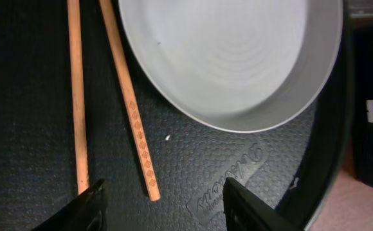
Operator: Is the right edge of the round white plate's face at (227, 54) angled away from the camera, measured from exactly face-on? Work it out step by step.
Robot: Normal (right, down, forward): (0.38, 0.01, -0.93)
Result: yes
